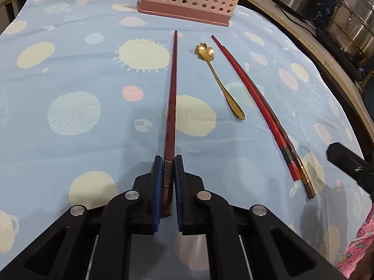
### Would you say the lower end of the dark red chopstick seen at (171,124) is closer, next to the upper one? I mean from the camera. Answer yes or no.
Yes.

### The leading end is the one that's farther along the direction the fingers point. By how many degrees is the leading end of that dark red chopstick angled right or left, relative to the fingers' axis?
Right by 4 degrees.

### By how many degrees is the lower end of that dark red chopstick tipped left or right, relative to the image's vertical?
Left by 3 degrees.

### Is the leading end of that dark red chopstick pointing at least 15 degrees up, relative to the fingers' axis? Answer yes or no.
Yes.

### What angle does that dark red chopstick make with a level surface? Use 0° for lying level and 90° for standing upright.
2 degrees.

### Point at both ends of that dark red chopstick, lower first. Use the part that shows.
(165,217) and (176,30)

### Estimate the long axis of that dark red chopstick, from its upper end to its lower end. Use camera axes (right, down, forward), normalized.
(0.00, 0.86, -0.51)

